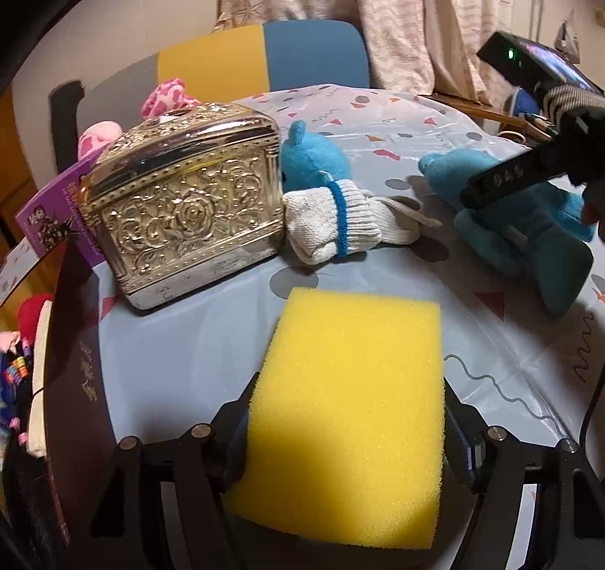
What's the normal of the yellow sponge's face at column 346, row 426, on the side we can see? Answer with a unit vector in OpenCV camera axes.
[-0.12, -0.73, -0.67]
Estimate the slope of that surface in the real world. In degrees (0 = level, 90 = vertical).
4 degrees.
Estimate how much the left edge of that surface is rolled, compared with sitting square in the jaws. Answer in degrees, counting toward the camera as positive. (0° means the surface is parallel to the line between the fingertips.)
-1
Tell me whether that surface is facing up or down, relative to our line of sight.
Up.
